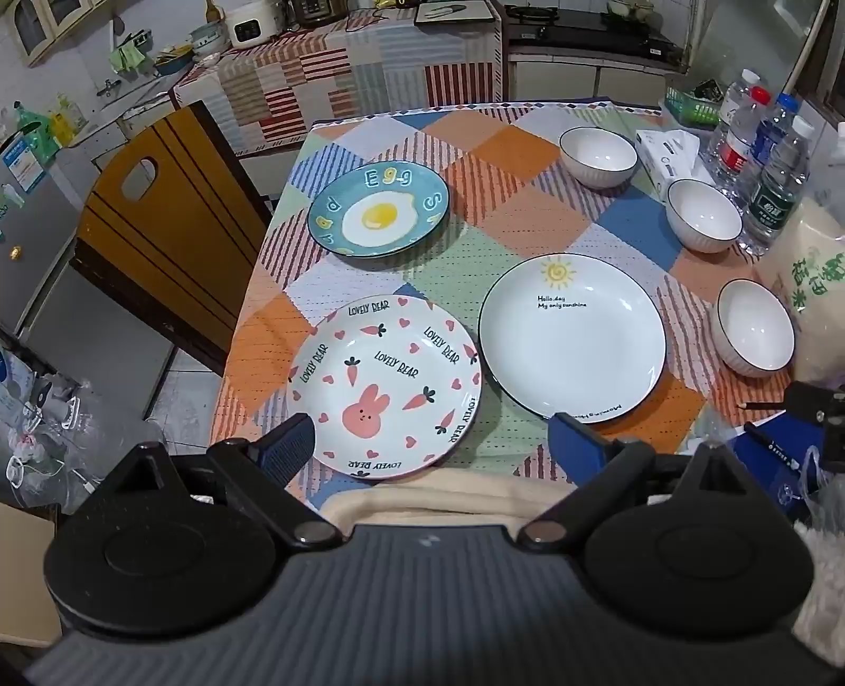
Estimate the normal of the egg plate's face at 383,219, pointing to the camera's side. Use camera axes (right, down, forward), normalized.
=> (-0.13, -0.46, -0.88)
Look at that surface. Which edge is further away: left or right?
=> The left edge.
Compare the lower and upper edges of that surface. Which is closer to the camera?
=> The lower edge.
